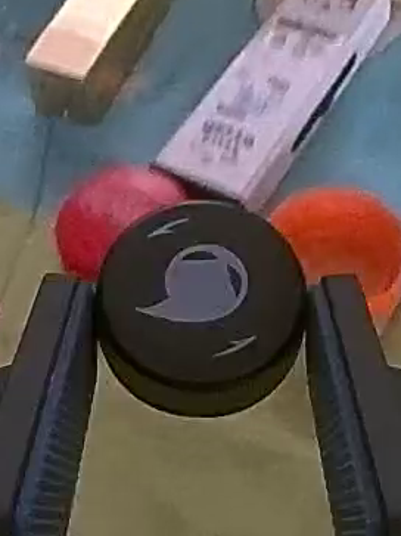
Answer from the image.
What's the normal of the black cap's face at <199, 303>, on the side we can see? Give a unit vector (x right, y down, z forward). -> x=-0.07, y=-0.41, z=-0.91
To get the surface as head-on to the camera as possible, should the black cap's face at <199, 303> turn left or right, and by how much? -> turn it 4 deg right
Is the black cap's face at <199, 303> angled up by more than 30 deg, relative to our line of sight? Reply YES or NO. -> NO
